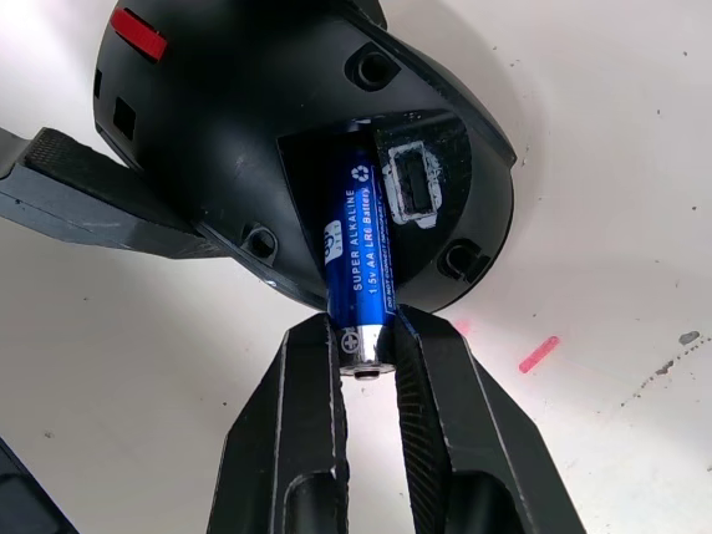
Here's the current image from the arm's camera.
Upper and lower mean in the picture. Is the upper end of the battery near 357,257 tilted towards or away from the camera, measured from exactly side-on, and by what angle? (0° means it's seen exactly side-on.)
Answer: Away by 15°
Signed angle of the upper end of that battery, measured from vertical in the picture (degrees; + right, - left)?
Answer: -3
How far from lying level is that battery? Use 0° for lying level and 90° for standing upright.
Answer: 18°
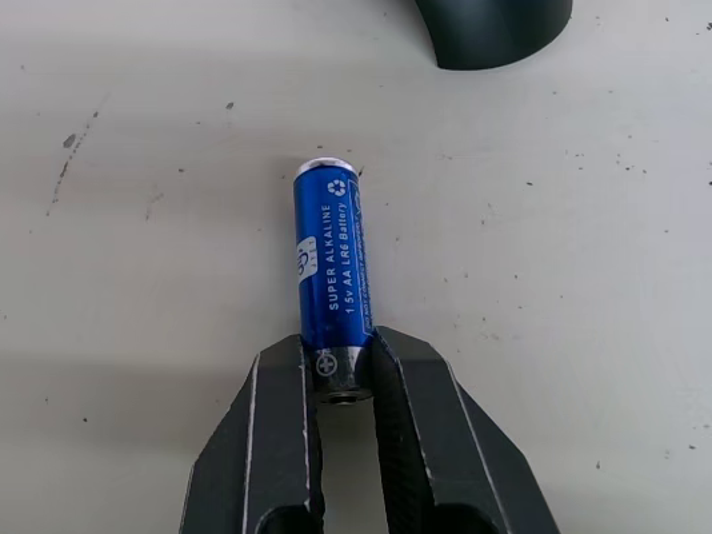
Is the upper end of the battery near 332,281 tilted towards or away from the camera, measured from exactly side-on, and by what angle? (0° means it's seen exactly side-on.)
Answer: Away by 25°
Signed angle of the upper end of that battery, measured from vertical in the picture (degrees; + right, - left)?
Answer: -3
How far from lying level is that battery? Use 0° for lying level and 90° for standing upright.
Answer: 1°
